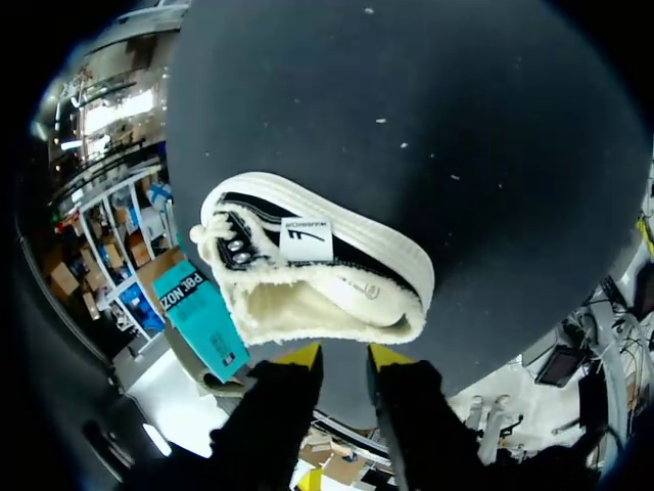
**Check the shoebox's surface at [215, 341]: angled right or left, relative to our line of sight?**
right

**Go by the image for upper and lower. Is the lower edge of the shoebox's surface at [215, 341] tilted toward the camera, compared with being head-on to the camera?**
no

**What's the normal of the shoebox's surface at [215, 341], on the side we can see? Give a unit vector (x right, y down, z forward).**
x=0.83, y=0.40, z=-0.40

